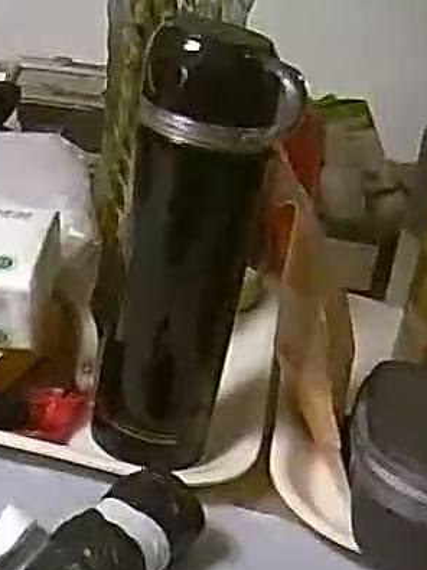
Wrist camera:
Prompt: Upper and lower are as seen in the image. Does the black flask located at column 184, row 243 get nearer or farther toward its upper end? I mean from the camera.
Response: Nearer.

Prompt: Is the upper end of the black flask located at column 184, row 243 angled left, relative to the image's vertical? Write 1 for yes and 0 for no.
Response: 0

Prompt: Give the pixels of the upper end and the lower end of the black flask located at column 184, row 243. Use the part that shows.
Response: column 228, row 25 and column 133, row 463

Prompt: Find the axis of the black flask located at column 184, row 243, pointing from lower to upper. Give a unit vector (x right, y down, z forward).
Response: x=0.24, y=-0.87, z=-0.42

